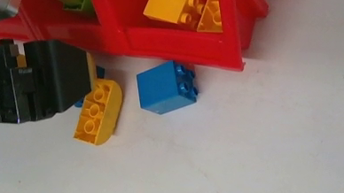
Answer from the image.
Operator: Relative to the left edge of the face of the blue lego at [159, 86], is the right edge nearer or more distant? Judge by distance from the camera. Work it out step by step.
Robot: Normal (right, down, forward): x=-0.52, y=-0.18, z=-0.83
Result: Nearer.
